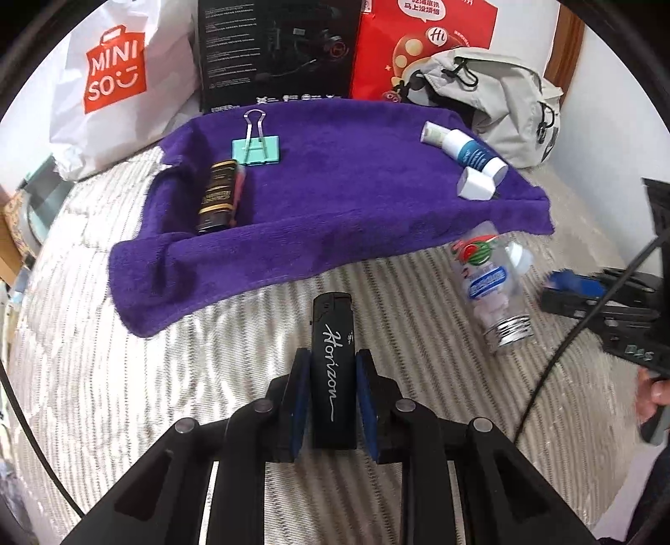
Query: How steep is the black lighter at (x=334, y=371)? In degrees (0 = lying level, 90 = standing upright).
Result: 0 deg
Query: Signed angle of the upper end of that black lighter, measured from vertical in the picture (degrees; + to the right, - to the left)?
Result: 1
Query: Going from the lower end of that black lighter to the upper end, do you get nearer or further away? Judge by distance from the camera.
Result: Further away
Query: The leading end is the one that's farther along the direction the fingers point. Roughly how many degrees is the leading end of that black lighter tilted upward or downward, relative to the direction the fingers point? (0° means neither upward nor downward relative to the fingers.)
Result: Up by 44 deg
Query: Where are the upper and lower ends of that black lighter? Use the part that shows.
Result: (x=335, y=292) and (x=333, y=450)
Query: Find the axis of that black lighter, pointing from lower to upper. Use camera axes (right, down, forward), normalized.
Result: (0.01, -0.82, 0.57)
